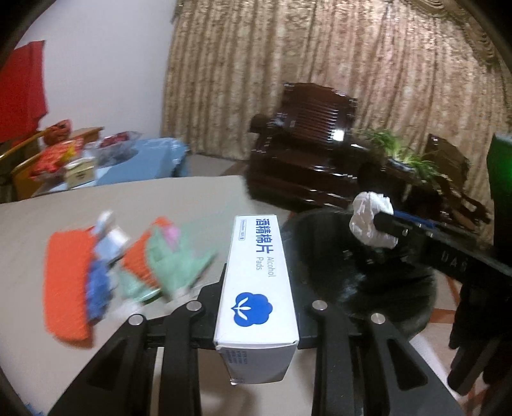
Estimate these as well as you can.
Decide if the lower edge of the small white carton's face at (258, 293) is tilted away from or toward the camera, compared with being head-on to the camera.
toward
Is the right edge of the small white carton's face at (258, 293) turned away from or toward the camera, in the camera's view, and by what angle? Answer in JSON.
{"direction": "none", "degrees": 0}
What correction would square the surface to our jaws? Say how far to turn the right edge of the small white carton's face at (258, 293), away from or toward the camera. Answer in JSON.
{"turn": "away", "degrees": 1}
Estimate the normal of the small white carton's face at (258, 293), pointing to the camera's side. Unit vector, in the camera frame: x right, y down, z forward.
x=0.00, y=-0.90, z=-0.44
